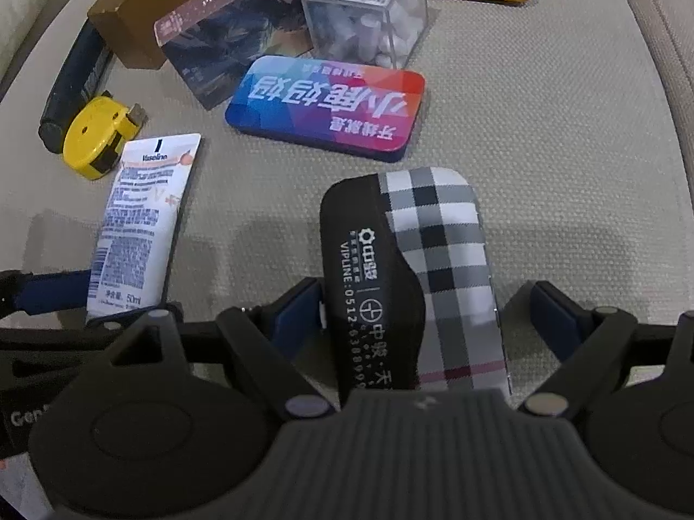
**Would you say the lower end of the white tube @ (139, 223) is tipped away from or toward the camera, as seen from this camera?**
toward the camera

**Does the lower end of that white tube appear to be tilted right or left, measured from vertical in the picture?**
left

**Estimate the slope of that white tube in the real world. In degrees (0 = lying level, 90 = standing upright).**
2°

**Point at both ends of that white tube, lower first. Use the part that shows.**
(115, 327) and (173, 122)

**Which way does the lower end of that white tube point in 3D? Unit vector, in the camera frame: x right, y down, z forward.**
[-0.08, 0.94, -0.33]

